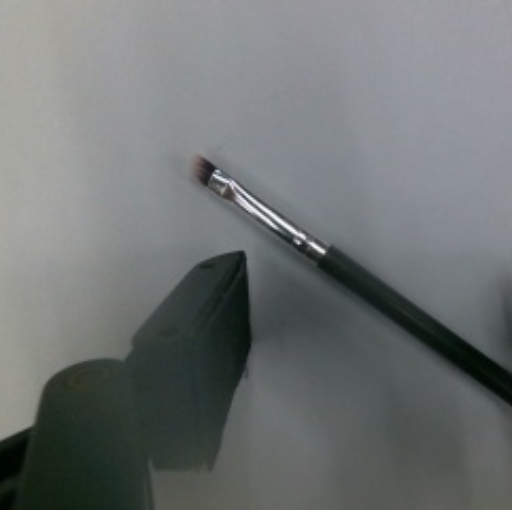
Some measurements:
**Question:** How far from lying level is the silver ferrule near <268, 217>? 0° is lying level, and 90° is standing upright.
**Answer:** 4 degrees

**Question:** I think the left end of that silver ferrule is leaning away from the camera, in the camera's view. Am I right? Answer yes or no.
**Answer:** yes

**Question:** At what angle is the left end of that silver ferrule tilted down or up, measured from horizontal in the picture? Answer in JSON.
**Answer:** {"direction": "up", "degrees": 36}

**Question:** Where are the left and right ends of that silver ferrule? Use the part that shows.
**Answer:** <211, 175> and <323, 257>

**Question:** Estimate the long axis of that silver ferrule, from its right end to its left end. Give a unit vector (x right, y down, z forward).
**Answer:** [-0.78, -0.58, 0.22]

